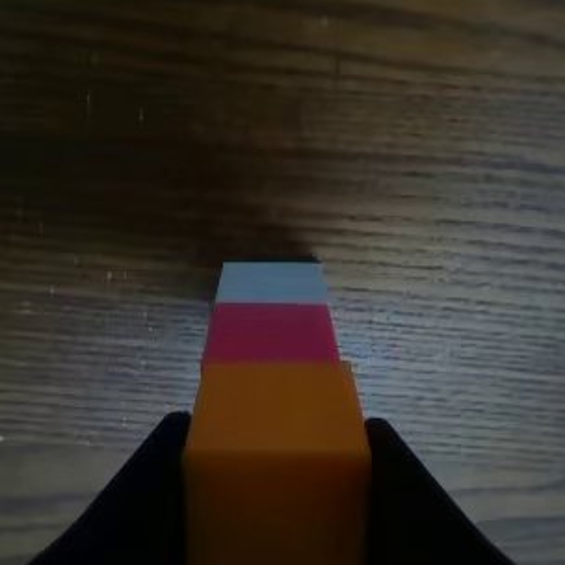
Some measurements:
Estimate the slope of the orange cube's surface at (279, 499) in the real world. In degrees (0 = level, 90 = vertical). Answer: 7 degrees.
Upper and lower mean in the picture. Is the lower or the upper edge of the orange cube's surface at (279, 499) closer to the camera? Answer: The upper edge.
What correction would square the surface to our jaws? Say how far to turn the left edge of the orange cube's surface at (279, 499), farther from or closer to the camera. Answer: Turn it farther from the camera by 3 degrees.
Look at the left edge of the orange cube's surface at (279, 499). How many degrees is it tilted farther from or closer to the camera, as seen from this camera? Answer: 0 degrees.
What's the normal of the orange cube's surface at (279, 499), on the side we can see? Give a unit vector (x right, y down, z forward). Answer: (0.00, 0.24, -0.97)
